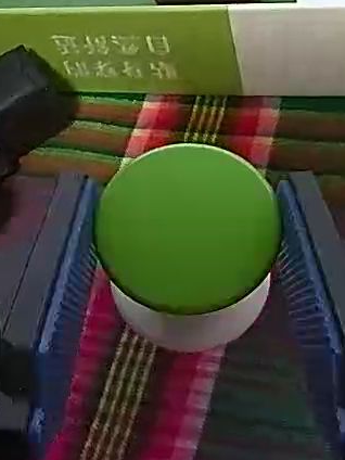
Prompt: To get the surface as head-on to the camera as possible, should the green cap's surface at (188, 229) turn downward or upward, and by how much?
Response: turn it 20 deg down

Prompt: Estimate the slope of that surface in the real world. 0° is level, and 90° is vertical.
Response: 8 deg

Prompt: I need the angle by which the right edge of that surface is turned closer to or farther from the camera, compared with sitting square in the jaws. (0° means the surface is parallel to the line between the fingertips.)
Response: 8 deg closer

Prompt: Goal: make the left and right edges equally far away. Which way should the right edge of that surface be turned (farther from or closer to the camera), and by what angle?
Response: turn it 8 deg farther from the camera

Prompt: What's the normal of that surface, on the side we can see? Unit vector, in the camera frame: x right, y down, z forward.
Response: [-0.15, -0.34, -0.93]

